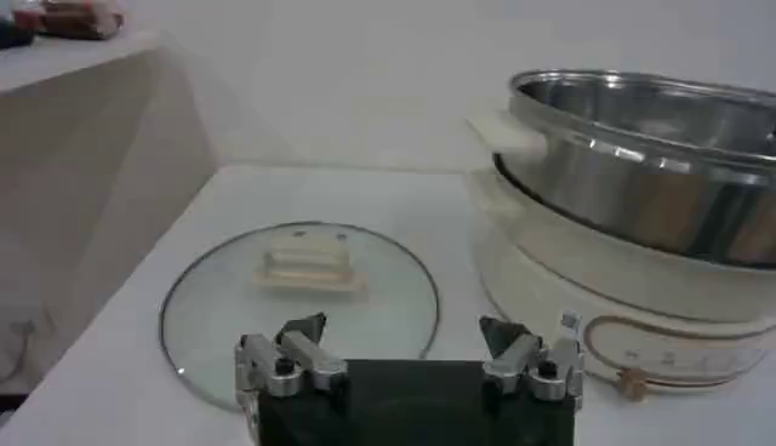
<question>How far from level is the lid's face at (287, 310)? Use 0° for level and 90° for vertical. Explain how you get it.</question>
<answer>Normal (right, down, forward): (0.08, -0.84, -0.55)
Up: (0.06, -0.85, -0.53)
Result: 1 deg</answer>
